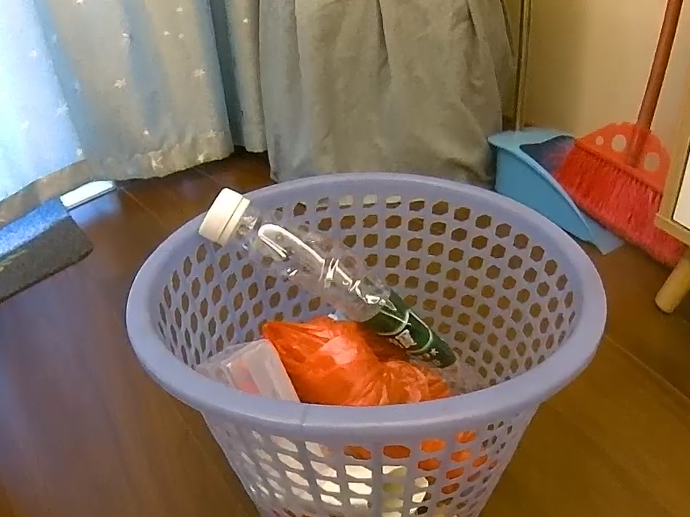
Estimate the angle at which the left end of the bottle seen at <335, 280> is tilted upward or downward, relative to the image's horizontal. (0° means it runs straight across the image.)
33 deg up.
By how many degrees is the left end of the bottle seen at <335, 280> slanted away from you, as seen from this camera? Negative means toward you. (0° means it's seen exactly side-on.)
-3
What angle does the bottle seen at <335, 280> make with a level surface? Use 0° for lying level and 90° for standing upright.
35 deg.
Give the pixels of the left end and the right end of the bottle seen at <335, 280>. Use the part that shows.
<211, 204> and <455, 364>
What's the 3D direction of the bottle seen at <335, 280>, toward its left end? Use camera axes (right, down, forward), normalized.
x=-0.82, y=-0.57, z=-0.03
